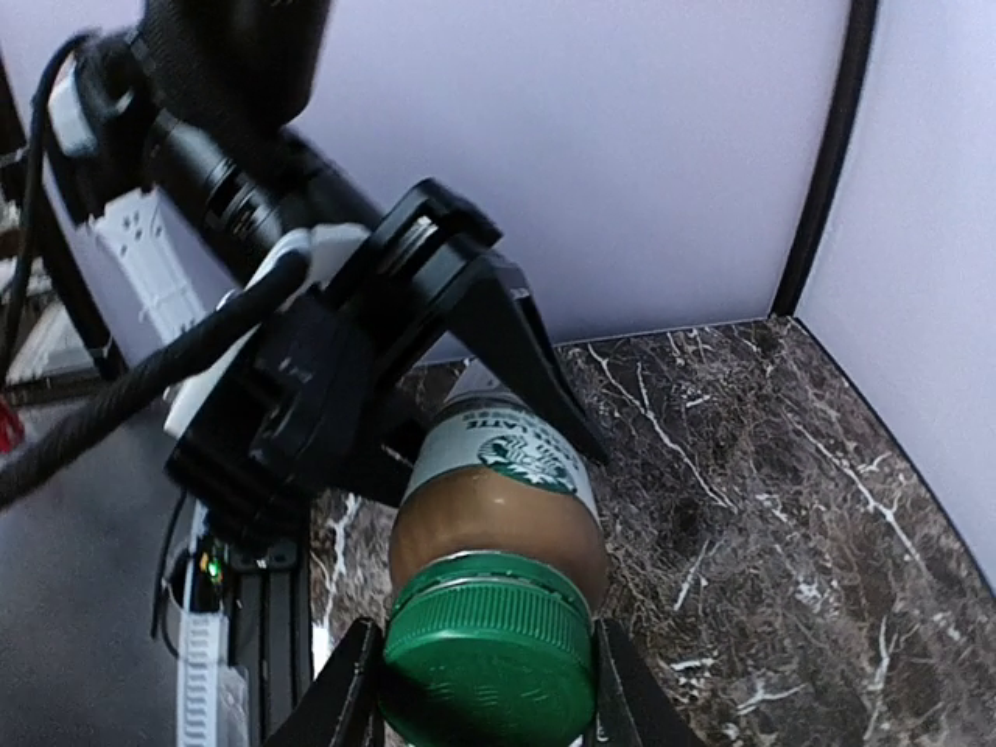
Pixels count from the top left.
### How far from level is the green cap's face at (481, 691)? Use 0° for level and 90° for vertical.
56°

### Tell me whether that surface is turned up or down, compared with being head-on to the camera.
down

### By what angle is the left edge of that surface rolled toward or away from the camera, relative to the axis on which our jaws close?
5° away from the camera

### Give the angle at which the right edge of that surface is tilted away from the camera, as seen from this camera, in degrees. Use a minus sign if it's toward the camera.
-8

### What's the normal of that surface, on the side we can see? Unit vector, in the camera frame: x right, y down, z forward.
[-0.07, 0.17, -0.98]

